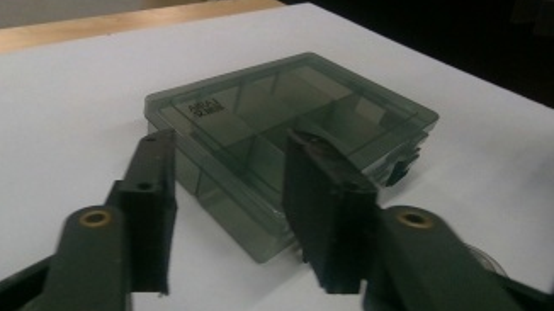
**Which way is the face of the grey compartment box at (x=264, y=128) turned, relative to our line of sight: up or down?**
up

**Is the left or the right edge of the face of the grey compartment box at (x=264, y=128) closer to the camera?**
the left edge

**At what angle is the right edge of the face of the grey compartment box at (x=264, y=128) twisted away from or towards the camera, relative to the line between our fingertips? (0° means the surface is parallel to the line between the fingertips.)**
away from the camera by 11 deg

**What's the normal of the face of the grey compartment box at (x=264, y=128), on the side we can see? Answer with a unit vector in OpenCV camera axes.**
(0.33, -0.74, -0.59)

